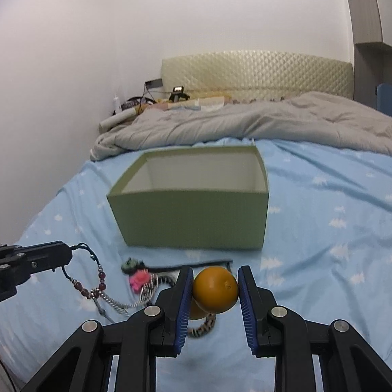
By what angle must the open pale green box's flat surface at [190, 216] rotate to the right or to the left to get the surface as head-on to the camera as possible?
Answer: turn it 13 degrees to the right
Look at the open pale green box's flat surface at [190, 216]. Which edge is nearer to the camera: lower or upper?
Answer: the upper edge
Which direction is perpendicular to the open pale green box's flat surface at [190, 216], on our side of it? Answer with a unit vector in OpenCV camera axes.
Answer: [-0.16, 0.52, -0.84]
